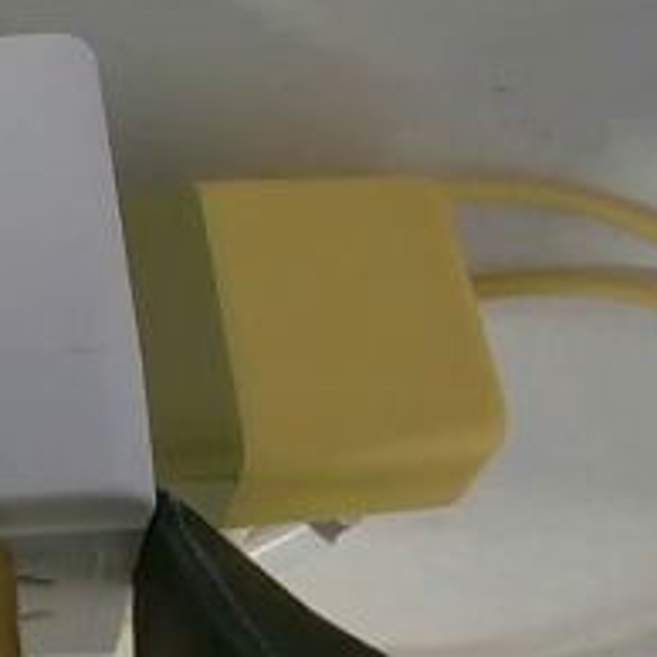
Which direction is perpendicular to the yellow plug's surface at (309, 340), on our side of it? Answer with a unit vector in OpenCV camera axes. [0.31, -0.44, -0.85]
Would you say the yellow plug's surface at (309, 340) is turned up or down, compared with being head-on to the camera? Up
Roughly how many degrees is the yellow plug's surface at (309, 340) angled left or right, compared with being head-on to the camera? Right by 19 degrees
